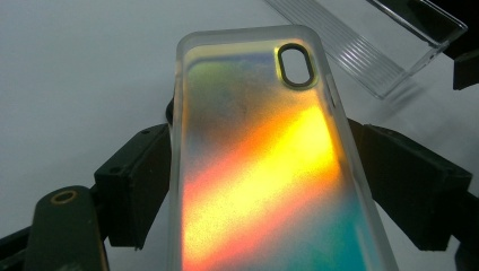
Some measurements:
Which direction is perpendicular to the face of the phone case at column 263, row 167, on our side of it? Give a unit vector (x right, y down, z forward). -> x=-0.04, y=-0.44, z=-0.90
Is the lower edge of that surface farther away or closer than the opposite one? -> Closer.
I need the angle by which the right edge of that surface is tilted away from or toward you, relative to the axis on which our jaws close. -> 2 degrees toward.
